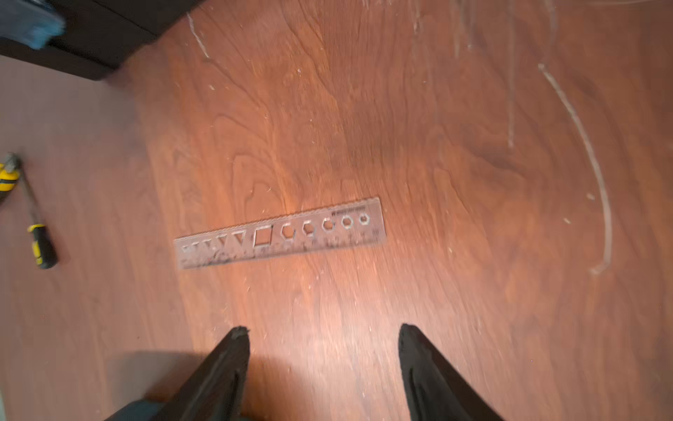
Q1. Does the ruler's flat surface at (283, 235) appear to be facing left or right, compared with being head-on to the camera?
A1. left

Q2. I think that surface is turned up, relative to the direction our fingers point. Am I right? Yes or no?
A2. yes

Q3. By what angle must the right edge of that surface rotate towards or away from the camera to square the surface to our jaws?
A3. turn it away from the camera by 19°

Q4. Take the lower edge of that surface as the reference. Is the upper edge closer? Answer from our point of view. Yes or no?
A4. yes

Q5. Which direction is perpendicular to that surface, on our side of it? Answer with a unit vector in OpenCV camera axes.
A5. x=-0.29, y=0.09, z=-0.95

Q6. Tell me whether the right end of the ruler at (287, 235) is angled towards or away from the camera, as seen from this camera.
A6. towards

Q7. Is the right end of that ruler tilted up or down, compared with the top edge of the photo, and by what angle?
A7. up by 10°

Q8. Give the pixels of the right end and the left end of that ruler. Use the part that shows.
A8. (383, 218) and (175, 255)

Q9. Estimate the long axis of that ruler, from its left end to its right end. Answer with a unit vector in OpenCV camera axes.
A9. x=0.94, y=-0.18, z=-0.30

